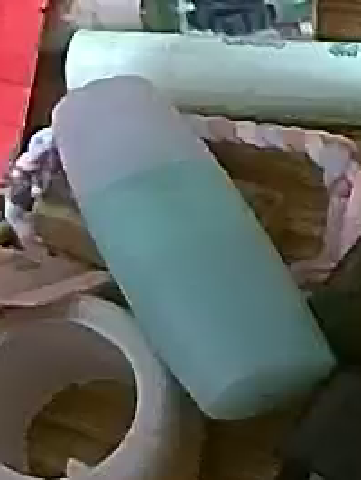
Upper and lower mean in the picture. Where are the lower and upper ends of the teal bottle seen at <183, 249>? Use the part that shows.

<279, 410> and <92, 83>

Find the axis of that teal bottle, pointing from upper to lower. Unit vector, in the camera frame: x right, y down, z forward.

(0.37, 0.68, -0.63)

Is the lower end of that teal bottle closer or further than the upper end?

Closer.

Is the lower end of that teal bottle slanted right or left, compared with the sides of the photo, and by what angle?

Right by 30 degrees.

